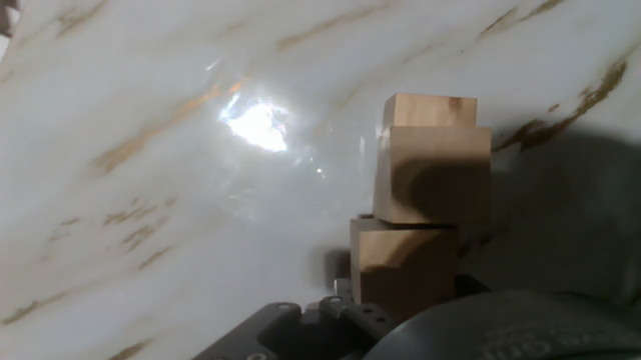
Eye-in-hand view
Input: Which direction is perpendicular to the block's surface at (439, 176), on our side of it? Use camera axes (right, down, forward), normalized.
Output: x=0.04, y=0.06, z=-1.00
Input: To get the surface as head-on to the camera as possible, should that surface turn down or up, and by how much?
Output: Turn it up by 3°
